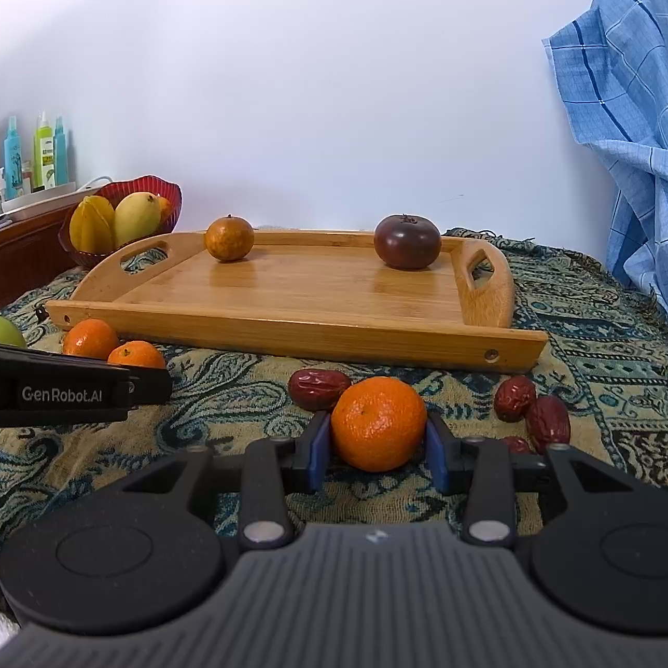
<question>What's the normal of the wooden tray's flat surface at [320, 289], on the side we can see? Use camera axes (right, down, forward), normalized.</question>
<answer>x=-0.03, y=-0.90, z=-0.43</answer>
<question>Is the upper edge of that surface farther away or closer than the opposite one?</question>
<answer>Farther away.</answer>
